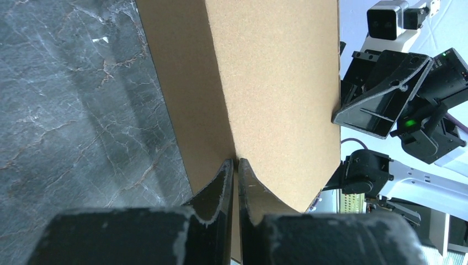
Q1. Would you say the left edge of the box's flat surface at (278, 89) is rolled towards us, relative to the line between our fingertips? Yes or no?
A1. yes

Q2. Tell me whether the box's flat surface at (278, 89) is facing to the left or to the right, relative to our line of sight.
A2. right

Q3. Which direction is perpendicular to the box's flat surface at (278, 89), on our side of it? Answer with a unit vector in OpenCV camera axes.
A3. (0.75, 0.11, -0.65)

